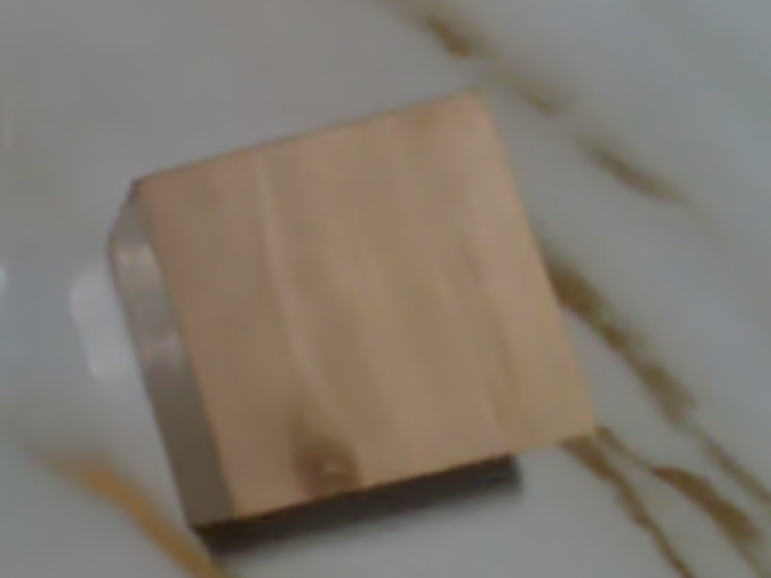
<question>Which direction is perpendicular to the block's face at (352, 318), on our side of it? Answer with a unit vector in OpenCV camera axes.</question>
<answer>x=0.25, y=-0.17, z=-0.95</answer>
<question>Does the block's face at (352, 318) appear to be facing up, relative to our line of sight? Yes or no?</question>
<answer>Yes</answer>
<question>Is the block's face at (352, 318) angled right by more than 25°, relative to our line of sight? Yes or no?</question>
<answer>No</answer>
